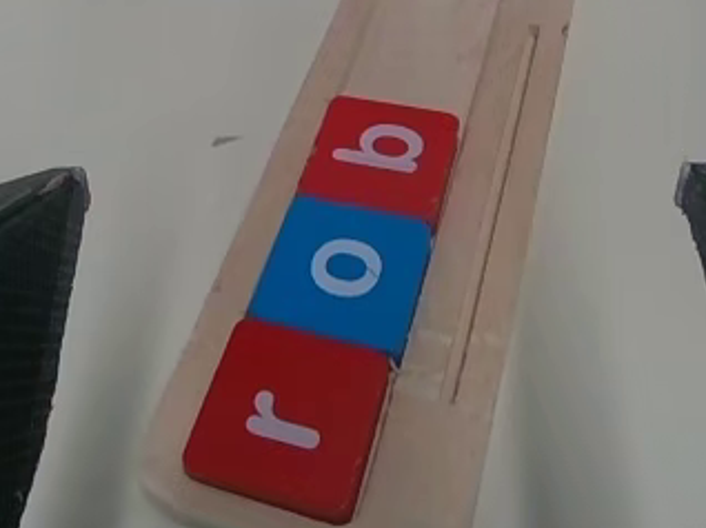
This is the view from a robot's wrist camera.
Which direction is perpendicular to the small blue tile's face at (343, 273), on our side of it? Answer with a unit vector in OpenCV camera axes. [-0.03, -0.54, -0.84]
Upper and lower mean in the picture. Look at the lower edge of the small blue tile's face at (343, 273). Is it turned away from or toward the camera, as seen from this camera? toward
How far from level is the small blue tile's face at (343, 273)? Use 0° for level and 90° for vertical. 1 degree
